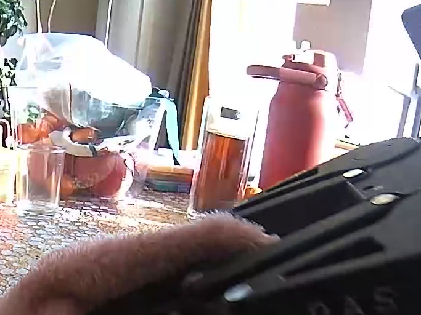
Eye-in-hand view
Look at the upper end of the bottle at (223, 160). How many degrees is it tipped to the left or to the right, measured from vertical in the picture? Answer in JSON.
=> {"direction": "right", "degrees": 11}
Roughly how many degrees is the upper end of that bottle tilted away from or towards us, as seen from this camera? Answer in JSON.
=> {"direction": "towards", "degrees": 8}
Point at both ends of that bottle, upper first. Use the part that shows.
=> (233, 102) and (211, 218)
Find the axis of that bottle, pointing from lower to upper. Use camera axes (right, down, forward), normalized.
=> [0.20, -0.97, -0.14]
